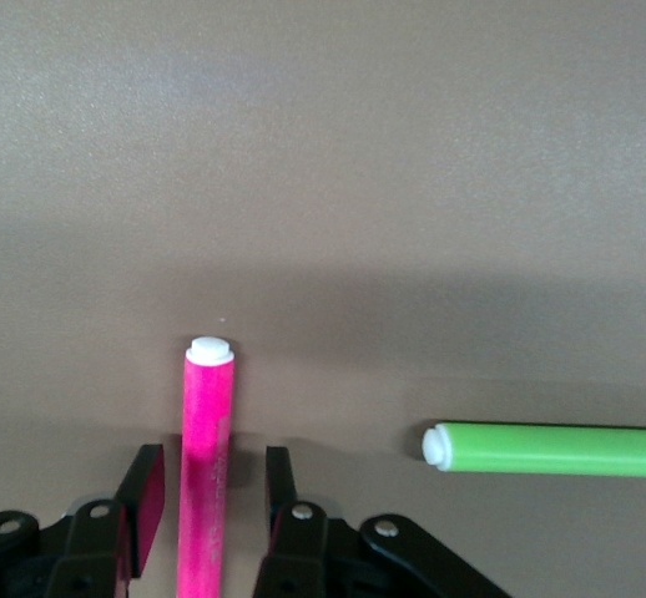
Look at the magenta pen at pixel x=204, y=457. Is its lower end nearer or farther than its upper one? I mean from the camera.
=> Farther.
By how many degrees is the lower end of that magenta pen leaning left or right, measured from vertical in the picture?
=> Left by 3°.
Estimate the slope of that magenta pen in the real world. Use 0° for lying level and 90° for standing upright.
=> 1°.
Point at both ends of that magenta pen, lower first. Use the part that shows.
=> x=196, y=597 and x=211, y=337
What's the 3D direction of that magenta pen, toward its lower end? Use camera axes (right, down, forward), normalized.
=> (-0.10, 0.97, 0.20)
